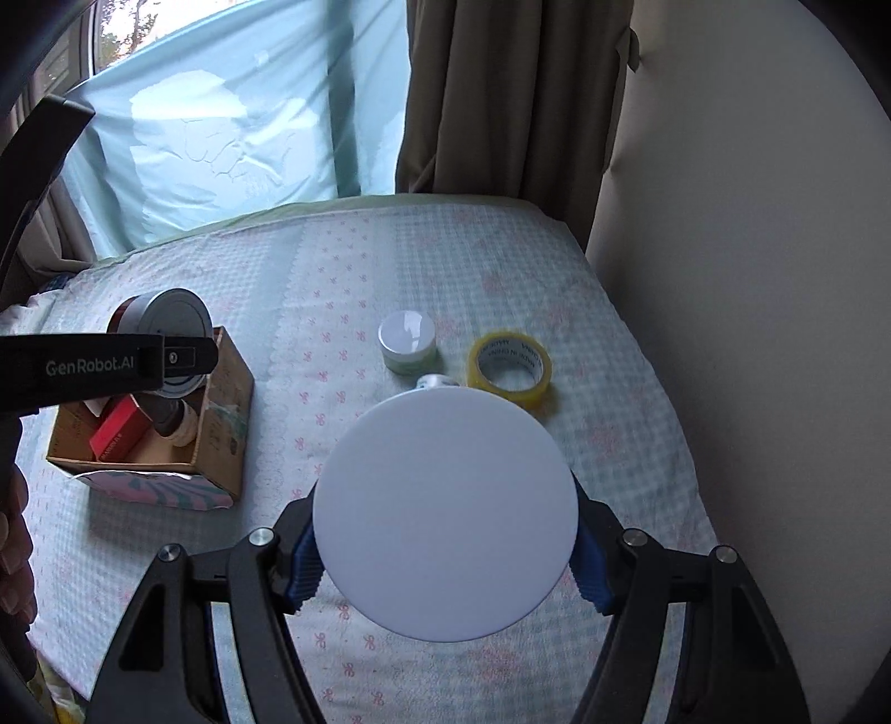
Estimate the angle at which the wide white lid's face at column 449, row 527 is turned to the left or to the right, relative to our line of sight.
left by 2°
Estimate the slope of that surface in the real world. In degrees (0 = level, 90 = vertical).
11°
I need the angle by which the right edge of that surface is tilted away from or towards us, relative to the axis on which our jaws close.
towards by 2°
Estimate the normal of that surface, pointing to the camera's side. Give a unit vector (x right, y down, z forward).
[-0.04, -0.46, -0.88]
